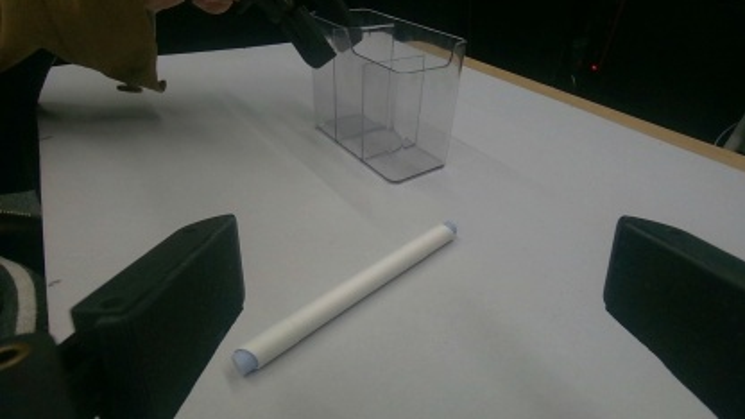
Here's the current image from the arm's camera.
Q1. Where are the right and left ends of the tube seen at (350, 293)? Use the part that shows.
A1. (454, 226) and (234, 367)

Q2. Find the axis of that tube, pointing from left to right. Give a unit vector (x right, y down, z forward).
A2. x=0.74, y=-0.37, z=0.56

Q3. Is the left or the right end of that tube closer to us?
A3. Left

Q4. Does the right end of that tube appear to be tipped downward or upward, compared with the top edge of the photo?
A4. Up

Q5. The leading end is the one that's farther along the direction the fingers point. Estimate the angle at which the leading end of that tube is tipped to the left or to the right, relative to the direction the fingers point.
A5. Right by 48°

